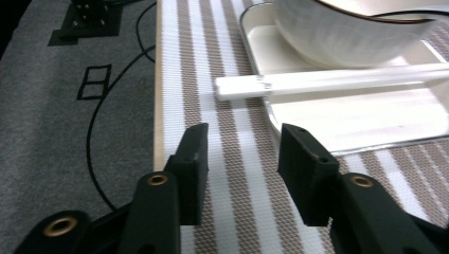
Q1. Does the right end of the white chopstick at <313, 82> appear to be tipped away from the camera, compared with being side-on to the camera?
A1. yes

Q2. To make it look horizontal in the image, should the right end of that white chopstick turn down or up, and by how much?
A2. turn it down by 4 deg

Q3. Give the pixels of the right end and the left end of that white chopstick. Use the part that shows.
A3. <448, 71> and <216, 90>

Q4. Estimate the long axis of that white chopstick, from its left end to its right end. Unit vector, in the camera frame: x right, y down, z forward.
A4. (0.98, -0.10, 0.15)

